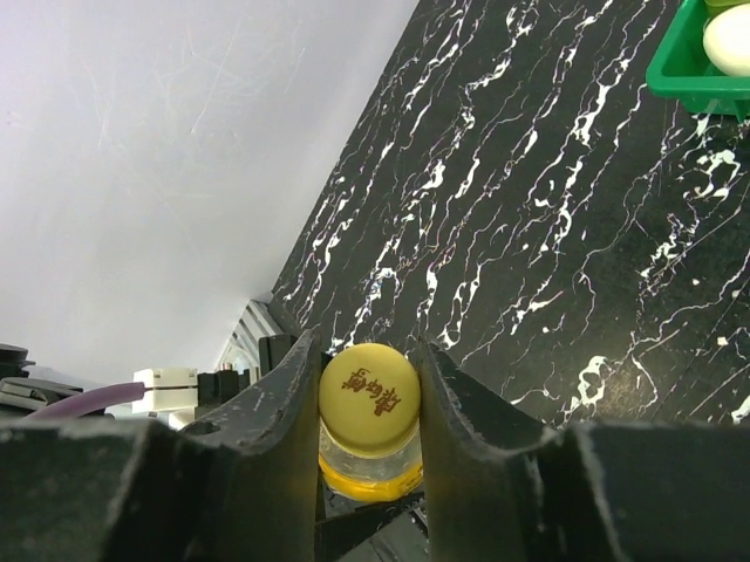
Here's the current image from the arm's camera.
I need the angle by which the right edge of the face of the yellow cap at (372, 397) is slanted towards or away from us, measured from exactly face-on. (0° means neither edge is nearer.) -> 0 degrees
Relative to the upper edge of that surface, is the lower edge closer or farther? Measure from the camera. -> closer
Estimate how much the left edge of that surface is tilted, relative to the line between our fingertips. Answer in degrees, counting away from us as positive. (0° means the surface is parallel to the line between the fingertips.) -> -2
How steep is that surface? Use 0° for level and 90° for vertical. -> 46 degrees
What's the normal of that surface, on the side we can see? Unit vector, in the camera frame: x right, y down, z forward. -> x=0.01, y=-0.45, z=-0.89
